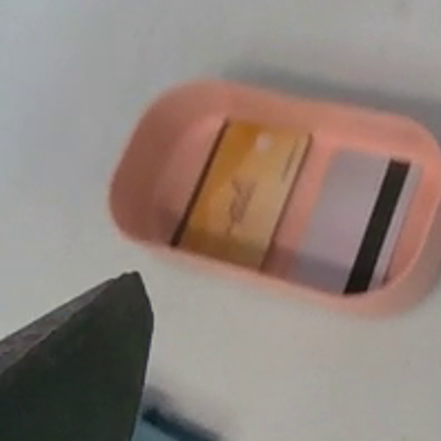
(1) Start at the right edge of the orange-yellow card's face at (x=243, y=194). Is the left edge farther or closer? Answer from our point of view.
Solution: Farther
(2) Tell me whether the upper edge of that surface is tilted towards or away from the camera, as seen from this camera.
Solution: Away
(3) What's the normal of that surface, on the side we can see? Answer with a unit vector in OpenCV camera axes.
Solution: (-0.45, -0.36, -0.82)
